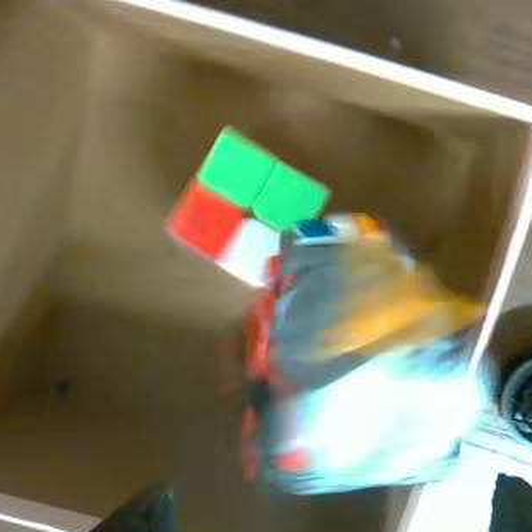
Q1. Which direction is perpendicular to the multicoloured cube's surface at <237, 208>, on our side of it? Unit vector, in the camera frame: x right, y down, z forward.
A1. [-0.08, 0.19, -0.98]

